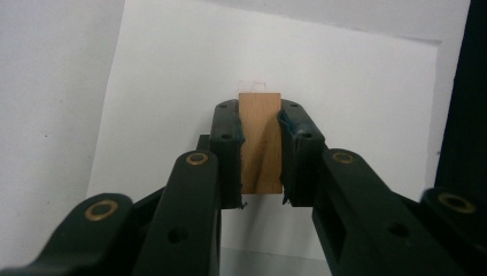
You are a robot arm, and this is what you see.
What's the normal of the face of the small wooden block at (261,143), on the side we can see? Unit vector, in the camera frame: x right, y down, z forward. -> [0.02, 0.00, -1.00]
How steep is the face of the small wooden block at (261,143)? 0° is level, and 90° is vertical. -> 4 degrees.
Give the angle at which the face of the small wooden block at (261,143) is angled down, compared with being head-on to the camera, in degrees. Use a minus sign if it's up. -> 1
